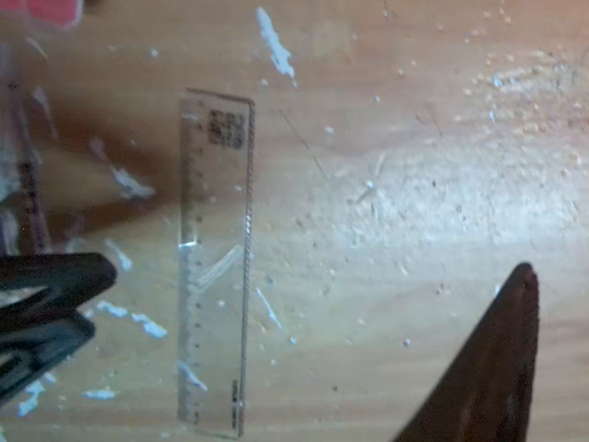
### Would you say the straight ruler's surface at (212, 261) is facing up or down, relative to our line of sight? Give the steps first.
Normal (right, down, forward): x=-0.54, y=0.47, z=-0.70
Result: Down

